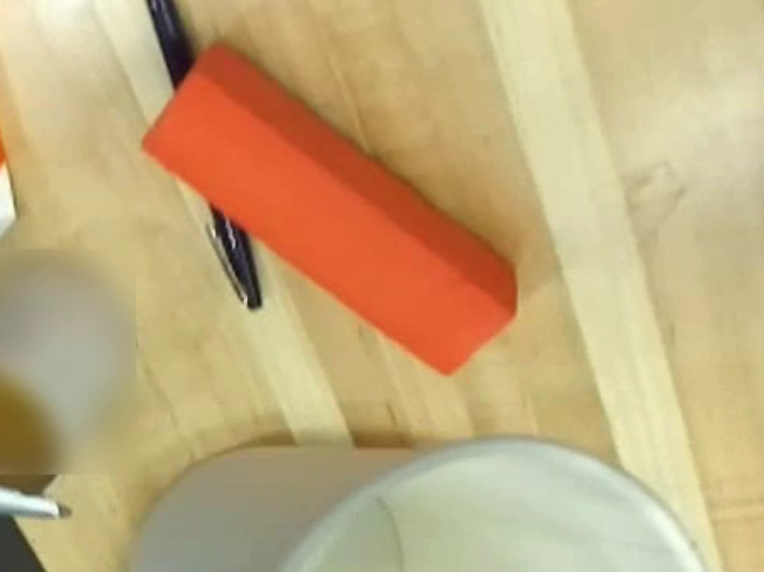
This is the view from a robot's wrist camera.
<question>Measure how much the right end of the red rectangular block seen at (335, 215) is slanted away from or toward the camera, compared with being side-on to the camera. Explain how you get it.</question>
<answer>Ends: right (491, 341); left (179, 87)
Axis, left to right (right, down, forward): x=0.75, y=0.62, z=0.23
Result: Away by 10 degrees.</answer>
